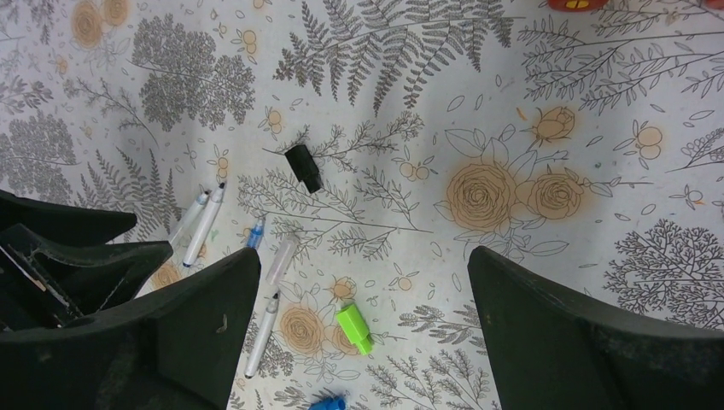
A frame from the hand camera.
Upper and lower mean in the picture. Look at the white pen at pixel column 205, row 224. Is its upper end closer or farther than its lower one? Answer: closer
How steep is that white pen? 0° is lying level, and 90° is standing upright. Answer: 3°
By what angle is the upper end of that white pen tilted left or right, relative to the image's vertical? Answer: 24° right
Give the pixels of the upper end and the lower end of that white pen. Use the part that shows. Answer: column 224, row 182 and column 186, row 267
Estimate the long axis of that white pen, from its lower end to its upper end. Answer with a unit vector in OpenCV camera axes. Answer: (0.49, -0.82, -0.29)
